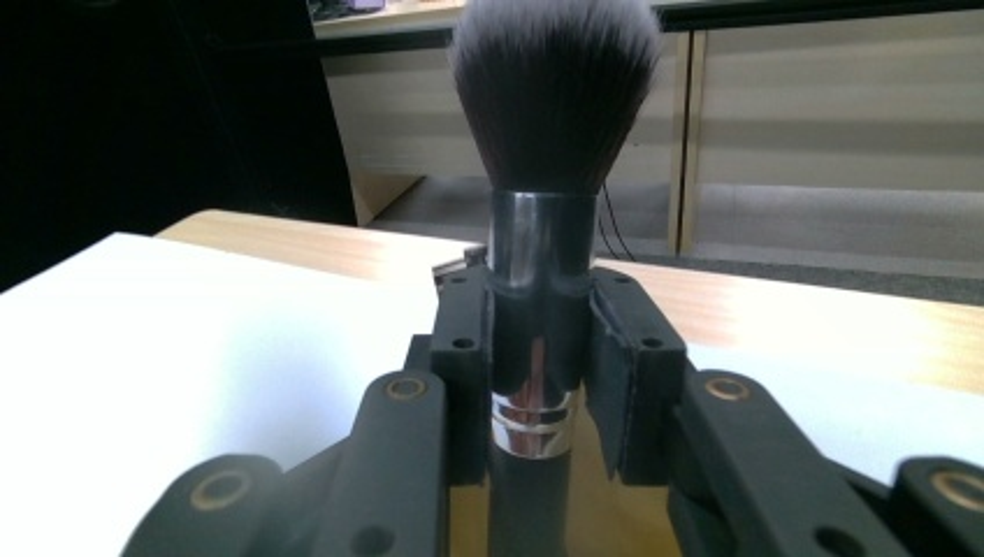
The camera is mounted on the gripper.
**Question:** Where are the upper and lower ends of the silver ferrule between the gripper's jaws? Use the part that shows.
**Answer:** (x=541, y=192) and (x=537, y=458)

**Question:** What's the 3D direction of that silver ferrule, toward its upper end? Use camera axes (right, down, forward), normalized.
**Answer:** x=-0.02, y=-0.95, z=-0.32

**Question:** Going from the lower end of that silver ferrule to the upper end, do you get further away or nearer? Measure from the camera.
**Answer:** Nearer.

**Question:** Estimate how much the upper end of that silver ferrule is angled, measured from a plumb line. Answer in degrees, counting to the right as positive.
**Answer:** 7

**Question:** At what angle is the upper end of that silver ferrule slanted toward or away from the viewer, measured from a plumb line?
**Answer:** Away from the viewer by 15°.

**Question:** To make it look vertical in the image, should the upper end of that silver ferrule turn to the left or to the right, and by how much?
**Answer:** Turn it to the left by 1°.

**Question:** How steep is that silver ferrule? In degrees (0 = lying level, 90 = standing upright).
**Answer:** 73°.

